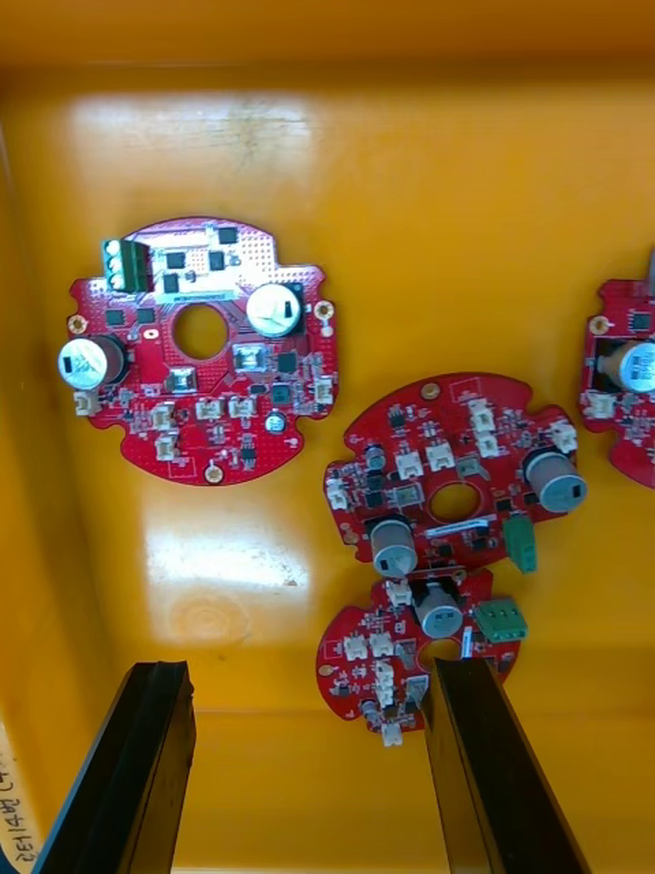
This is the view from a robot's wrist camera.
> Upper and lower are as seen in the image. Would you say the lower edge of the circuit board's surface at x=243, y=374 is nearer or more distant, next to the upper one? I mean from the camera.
more distant
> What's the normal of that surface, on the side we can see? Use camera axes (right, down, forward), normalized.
(-0.04, 0.25, -0.97)
